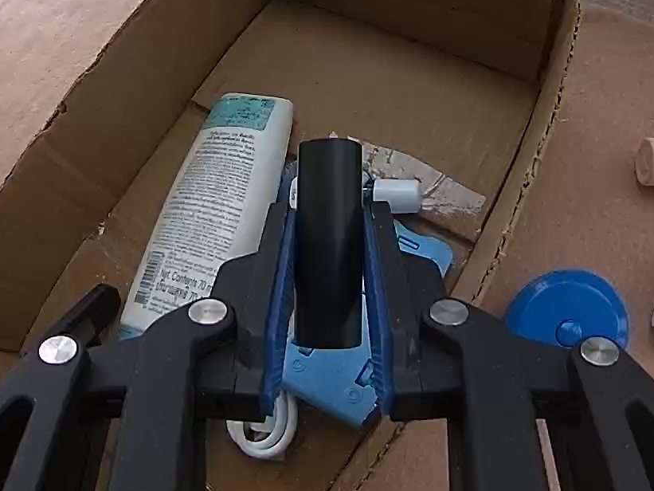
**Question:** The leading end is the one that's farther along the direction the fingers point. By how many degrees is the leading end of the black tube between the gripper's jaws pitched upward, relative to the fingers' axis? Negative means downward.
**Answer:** 58

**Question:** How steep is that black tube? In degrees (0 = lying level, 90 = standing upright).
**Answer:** 16°

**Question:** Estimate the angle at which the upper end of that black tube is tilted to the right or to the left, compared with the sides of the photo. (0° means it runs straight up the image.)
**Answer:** Right by 2°

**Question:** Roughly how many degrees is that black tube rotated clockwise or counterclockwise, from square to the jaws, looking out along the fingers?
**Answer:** CW by 3°

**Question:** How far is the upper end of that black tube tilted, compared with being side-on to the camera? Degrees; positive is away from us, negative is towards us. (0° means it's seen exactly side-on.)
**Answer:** -1

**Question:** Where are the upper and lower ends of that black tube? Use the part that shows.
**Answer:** <332, 138> and <324, 348>

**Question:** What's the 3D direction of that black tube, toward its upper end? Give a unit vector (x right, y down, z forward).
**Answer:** (0.04, -1.00, -0.02)

